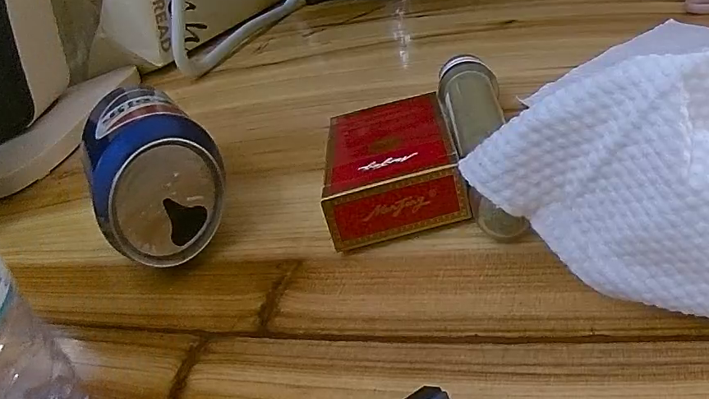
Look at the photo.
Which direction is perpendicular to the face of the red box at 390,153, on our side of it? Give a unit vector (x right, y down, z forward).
x=-0.27, y=-0.85, z=-0.46
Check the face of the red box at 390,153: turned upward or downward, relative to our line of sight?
Upward
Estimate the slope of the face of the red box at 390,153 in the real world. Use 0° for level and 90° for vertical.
2 deg
